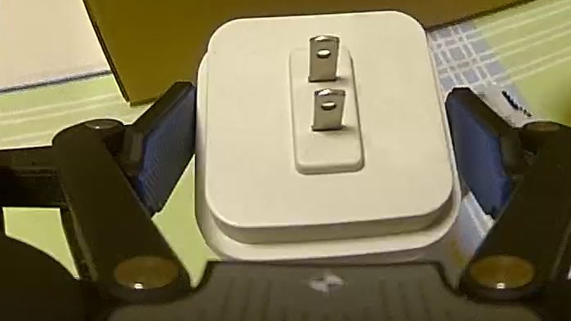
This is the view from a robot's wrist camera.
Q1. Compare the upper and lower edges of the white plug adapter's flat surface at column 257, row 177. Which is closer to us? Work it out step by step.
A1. Normal (right, down, forward): x=-0.06, y=-0.39, z=-0.92
Result: Lower

